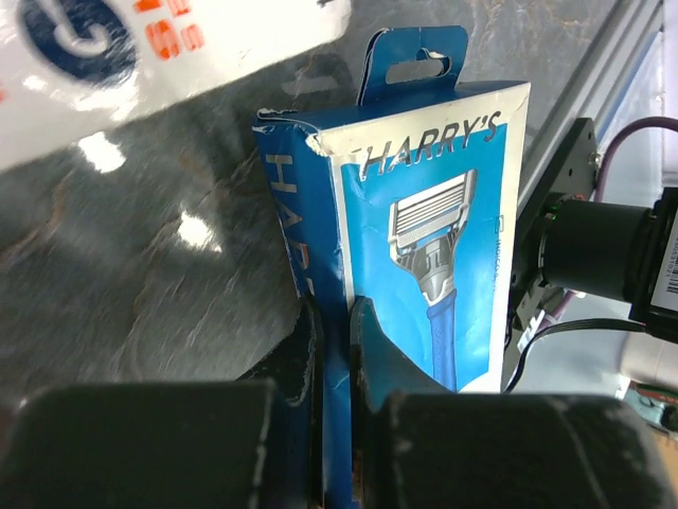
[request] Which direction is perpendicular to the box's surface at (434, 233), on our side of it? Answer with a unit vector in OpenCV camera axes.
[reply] x=0.61, y=0.30, z=-0.73
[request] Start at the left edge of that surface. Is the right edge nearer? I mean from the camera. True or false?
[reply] False.
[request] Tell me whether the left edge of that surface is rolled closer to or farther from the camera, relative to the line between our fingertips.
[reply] Closer.
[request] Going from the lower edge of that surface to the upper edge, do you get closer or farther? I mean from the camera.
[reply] Closer.
